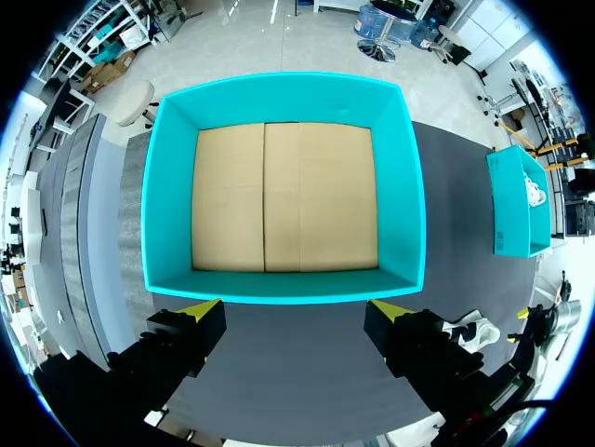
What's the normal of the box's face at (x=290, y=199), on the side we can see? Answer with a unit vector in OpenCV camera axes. (0.02, -0.03, -1.00)
